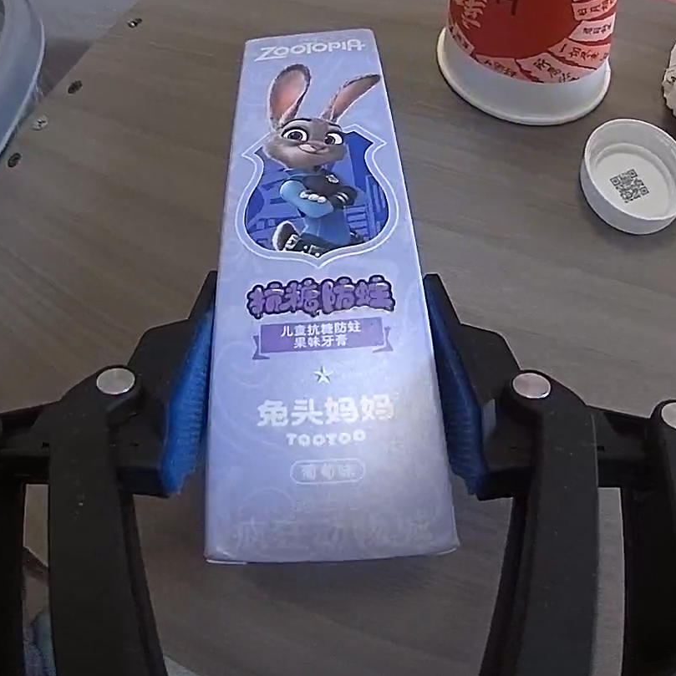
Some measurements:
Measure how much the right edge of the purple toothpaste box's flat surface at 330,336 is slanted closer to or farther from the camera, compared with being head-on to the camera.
3° closer to the camera

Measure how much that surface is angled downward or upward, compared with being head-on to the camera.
23° upward

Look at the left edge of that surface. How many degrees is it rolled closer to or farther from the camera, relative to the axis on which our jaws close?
4° farther from the camera

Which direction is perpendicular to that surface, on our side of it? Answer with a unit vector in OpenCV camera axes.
(-0.04, -0.38, -0.92)

